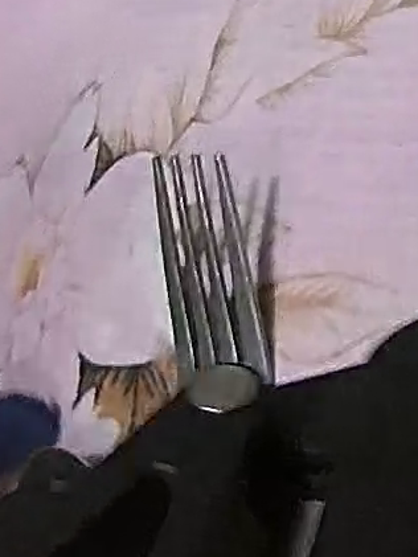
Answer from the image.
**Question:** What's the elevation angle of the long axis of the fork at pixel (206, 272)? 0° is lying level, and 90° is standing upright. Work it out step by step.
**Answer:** Ends: lower (234, 389); upper (185, 152)
Axis, upper to lower (right, down, forward): x=0.16, y=0.88, z=-0.45
Up: x=-0.70, y=-0.25, z=-0.67
Result: 2°

